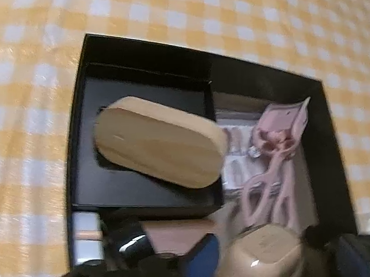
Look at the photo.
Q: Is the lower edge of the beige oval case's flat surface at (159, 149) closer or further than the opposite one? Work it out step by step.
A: Normal (right, down, forward): x=-0.21, y=0.37, z=-0.91
Result: Further.
